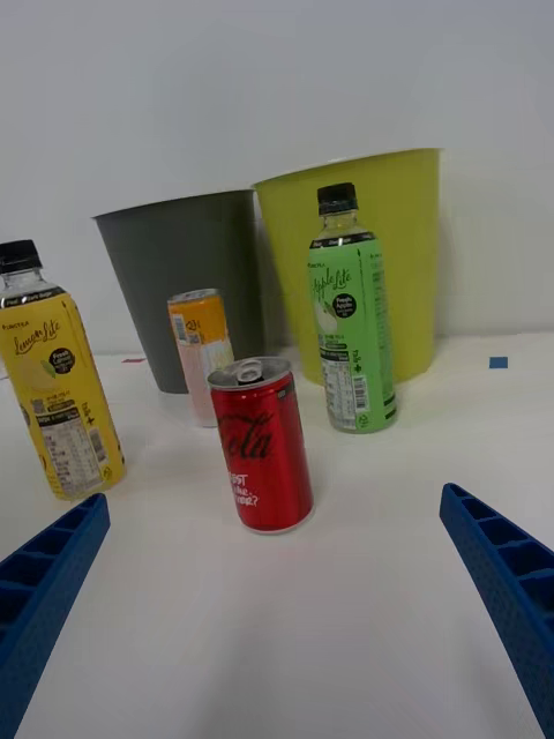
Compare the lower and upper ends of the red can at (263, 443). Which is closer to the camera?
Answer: upper
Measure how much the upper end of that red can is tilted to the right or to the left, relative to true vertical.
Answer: 0 degrees
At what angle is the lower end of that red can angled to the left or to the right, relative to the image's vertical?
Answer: right by 12 degrees
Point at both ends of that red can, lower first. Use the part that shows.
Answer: (282, 530) and (246, 359)
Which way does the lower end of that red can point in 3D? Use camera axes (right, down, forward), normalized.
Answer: [0.18, 0.93, 0.31]
